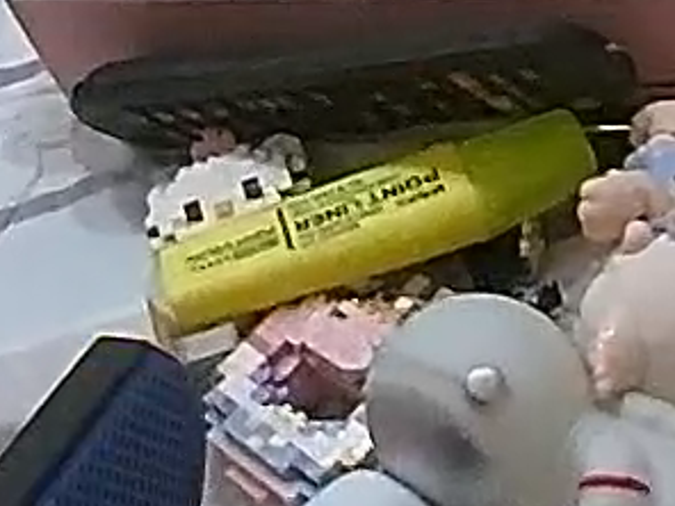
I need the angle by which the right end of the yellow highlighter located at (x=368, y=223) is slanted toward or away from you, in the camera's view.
2° toward

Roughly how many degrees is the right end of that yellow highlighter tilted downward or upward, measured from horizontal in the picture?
18° up

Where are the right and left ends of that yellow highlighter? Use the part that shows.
(x=591, y=151) and (x=145, y=293)

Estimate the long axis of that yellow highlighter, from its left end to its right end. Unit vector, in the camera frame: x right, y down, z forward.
x=0.95, y=-0.31, z=-0.06

